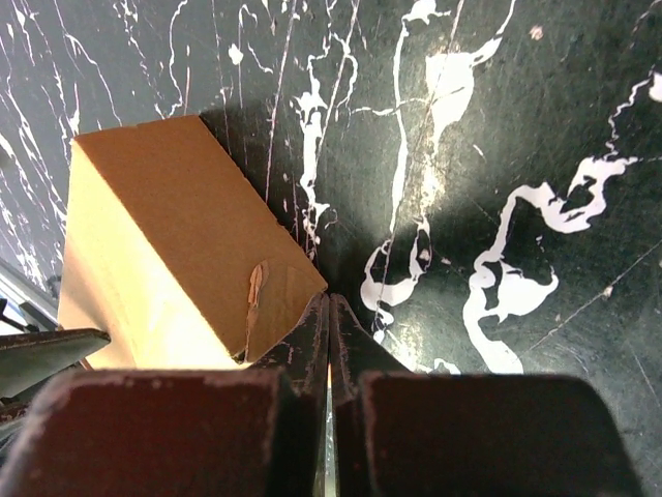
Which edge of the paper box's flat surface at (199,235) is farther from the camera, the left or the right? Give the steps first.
Normal (right, down, forward): x=0.52, y=-0.48, z=-0.70
Result: Right.

